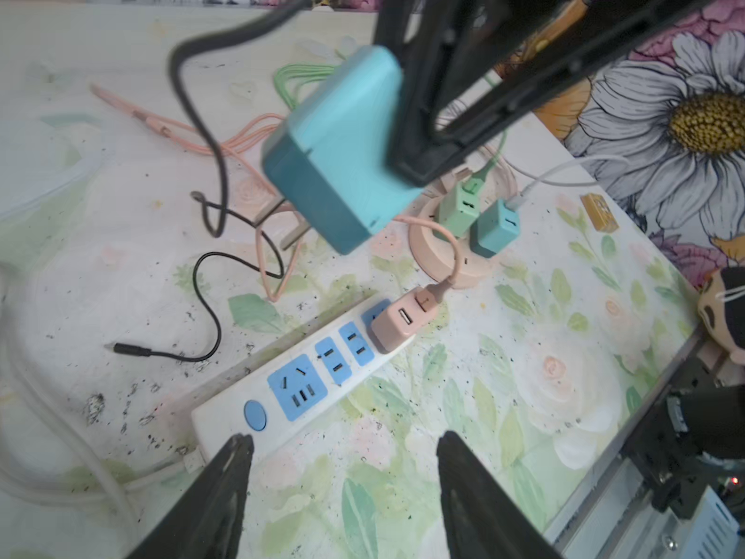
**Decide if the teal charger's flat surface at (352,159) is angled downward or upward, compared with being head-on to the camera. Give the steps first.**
Normal (right, down, forward): [0.22, 0.52, -0.83]
Result: down

